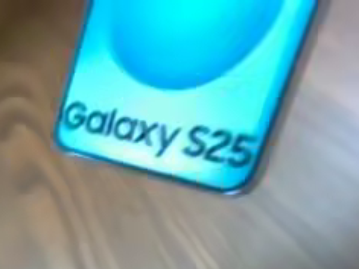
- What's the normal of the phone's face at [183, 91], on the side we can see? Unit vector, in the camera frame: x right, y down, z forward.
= (-0.34, -0.22, -0.91)
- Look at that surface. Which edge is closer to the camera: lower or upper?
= the lower edge
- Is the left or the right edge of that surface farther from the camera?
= the left edge
